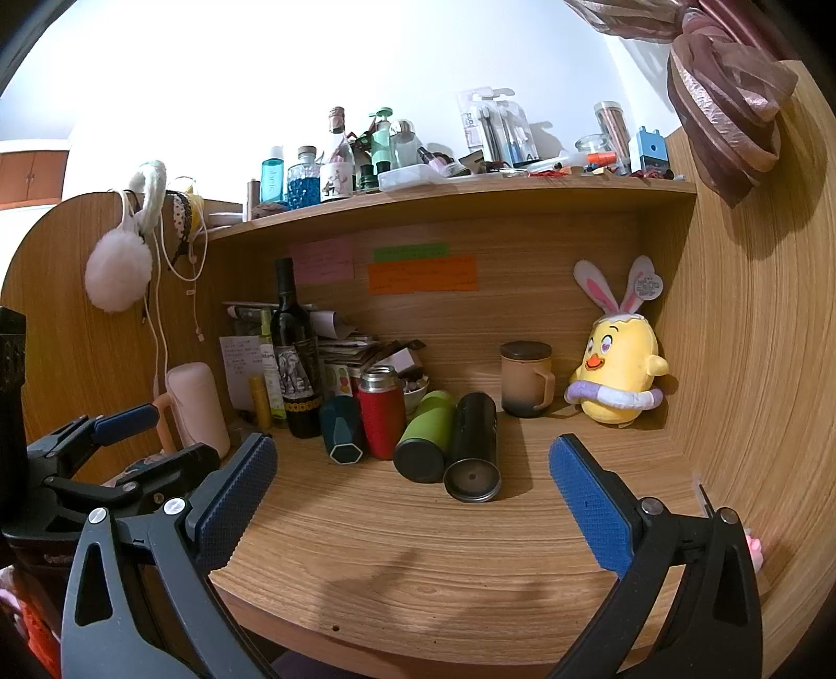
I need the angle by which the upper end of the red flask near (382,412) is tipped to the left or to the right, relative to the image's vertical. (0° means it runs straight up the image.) left by 6 degrees
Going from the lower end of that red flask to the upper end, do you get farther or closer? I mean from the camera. closer
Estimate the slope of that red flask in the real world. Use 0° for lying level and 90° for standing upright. 86 degrees
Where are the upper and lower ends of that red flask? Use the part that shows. (377,366) and (387,459)
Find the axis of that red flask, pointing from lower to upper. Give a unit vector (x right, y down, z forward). x=-0.06, y=-0.99, z=-0.15
